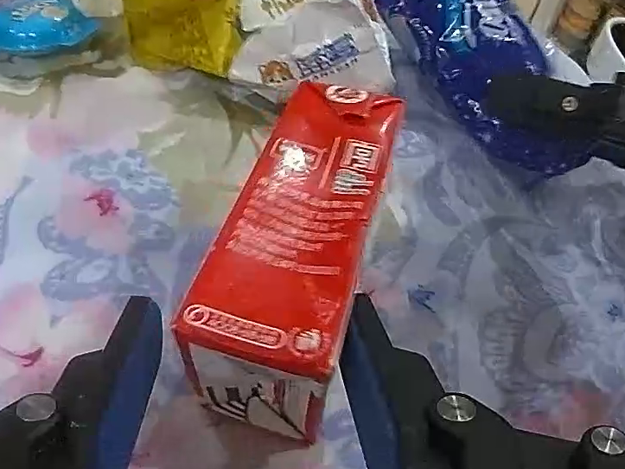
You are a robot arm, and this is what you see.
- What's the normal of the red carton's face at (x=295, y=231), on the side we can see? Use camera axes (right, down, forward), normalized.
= [0.05, -0.60, -0.80]
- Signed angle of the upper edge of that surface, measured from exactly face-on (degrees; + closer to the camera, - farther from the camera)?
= -37
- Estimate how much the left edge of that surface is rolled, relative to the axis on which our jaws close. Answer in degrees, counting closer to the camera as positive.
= -4
